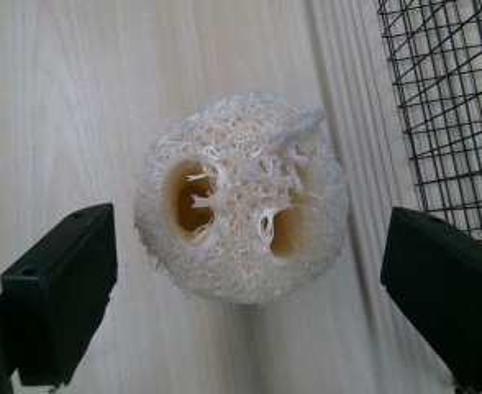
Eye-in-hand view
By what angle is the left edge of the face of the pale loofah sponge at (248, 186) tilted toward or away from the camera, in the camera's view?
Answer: 2° toward
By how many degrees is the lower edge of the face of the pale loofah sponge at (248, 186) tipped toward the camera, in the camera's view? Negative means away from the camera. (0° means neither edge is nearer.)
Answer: -1
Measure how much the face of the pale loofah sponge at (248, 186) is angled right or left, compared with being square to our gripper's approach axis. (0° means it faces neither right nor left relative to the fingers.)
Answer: 4° left
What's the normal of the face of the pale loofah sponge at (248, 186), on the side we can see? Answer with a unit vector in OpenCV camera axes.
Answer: (0.01, 0.05, -1.00)
